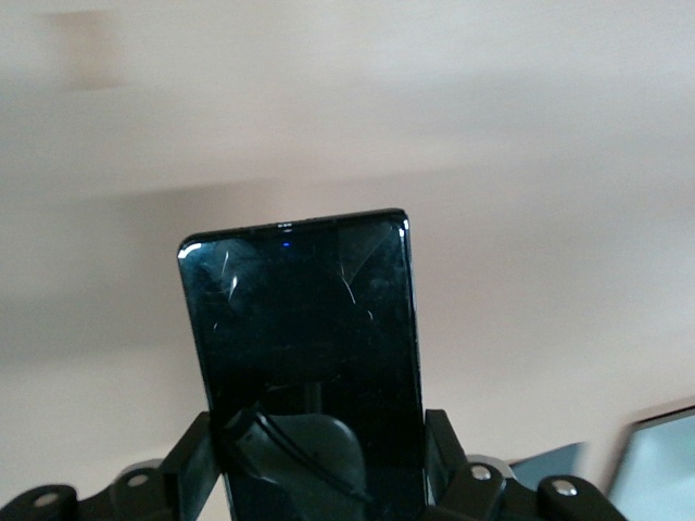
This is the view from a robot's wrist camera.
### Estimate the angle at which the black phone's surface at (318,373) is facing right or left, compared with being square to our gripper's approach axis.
5° right.

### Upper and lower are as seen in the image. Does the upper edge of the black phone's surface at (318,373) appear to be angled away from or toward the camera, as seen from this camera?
Toward.

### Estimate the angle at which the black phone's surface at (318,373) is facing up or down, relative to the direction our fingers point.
5° down.

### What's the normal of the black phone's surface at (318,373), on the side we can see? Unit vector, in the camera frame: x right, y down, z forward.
(0.07, 0.16, -0.99)

